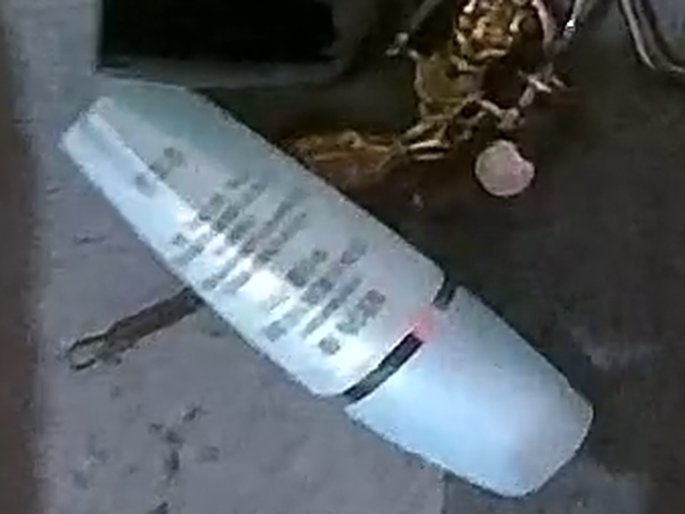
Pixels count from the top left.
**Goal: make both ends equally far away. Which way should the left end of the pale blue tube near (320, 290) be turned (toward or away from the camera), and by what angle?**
turn it 7 deg away from the camera

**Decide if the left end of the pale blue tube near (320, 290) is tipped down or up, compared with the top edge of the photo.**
up

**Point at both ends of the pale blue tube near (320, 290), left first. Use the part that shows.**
(93, 89) and (562, 469)

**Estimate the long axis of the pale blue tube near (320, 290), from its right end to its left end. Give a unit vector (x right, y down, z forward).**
[-0.74, -0.66, -0.12]

